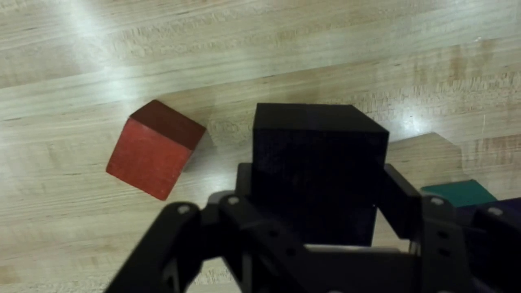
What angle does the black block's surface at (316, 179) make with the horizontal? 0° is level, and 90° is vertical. 8 degrees
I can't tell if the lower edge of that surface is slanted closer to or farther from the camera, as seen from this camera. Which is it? Farther
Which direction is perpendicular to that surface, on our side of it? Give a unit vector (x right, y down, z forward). [-0.04, 0.24, -0.97]
